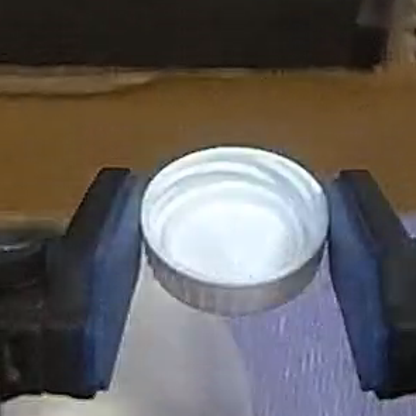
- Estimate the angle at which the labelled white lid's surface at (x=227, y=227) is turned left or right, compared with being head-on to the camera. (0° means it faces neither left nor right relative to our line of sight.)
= Right by 1°
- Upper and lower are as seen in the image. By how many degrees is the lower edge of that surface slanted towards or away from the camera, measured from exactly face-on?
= Towards by 39°
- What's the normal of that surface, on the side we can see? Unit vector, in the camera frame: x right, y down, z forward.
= x=0.01, y=-0.65, z=-0.76
